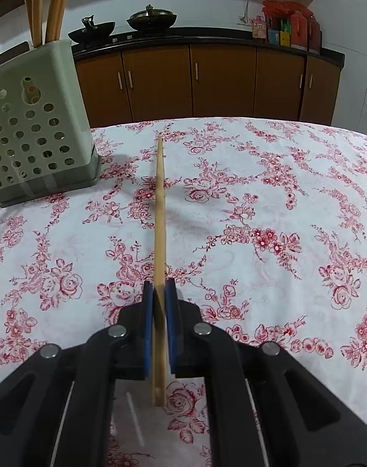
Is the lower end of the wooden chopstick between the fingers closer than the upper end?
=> Yep.
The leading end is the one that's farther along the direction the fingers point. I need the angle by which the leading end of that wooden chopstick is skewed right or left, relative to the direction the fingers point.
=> 0 deg.
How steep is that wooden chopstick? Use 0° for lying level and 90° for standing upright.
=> 1 deg.
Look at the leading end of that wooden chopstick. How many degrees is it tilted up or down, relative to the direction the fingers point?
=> Up by 37 deg.
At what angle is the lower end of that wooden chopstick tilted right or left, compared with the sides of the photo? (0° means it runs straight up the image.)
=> 0 deg.
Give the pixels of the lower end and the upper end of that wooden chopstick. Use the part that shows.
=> (159, 406) and (160, 137)
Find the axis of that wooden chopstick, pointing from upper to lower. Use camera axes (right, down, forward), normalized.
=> (0.07, 0.78, -0.62)
